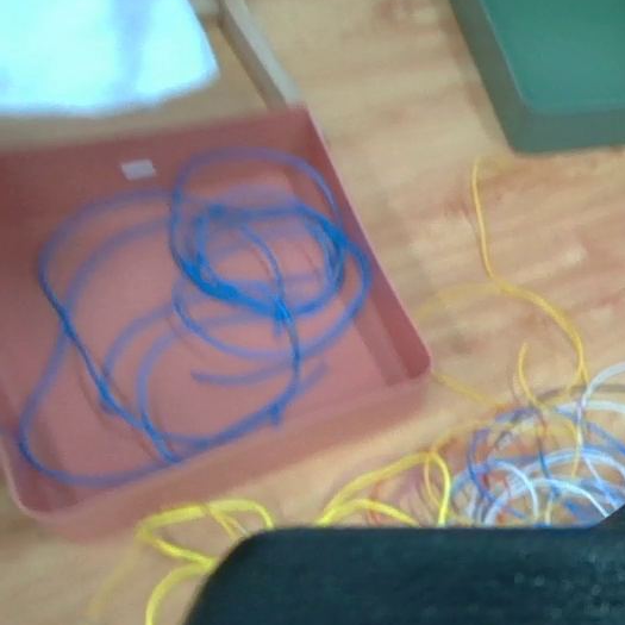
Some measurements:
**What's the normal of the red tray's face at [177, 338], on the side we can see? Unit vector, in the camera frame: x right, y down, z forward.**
(-0.01, -0.45, -0.89)

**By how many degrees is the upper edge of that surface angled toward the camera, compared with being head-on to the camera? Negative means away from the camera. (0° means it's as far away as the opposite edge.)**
-26

